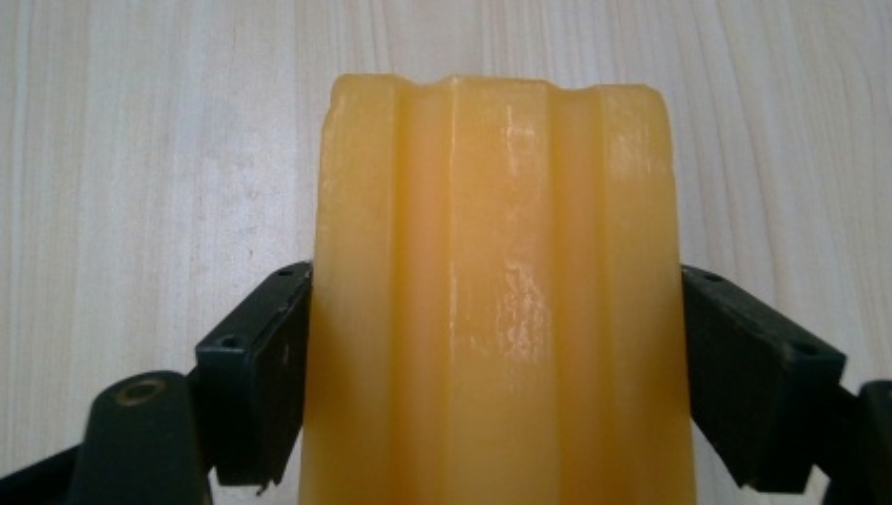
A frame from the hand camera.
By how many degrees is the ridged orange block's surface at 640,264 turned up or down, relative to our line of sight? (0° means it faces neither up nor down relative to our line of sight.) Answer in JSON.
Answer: {"direction": "up", "degrees": 8}
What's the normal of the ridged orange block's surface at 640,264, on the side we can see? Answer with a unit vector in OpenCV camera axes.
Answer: [0.01, -0.15, -0.99]
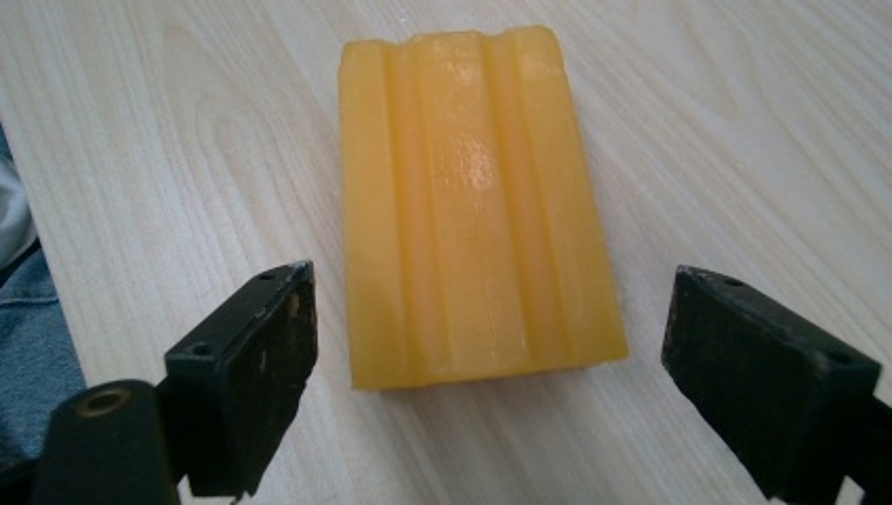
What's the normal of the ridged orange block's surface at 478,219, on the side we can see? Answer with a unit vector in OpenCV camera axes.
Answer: [0.01, -0.29, -0.96]
